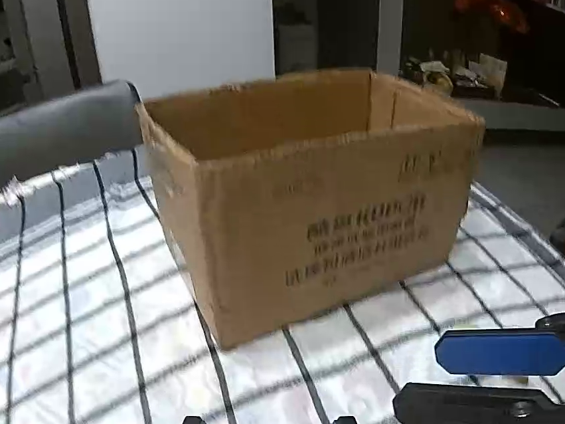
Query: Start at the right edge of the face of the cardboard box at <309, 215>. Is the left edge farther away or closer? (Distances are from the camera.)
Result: closer
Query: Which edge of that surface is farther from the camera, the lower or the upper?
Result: the lower edge
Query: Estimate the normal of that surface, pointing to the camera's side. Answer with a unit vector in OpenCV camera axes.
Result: [0.46, 0.50, -0.74]
